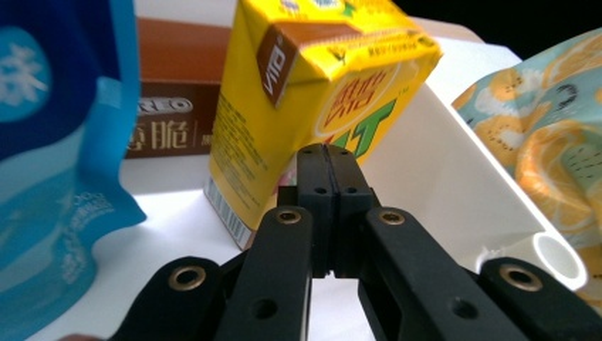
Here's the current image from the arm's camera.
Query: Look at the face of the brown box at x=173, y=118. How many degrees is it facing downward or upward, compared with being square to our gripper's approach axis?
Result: 41 deg downward
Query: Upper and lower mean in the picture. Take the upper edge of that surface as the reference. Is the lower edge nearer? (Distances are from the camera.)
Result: No
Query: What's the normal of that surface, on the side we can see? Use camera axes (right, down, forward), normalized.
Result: x=0.33, y=0.80, z=-0.50
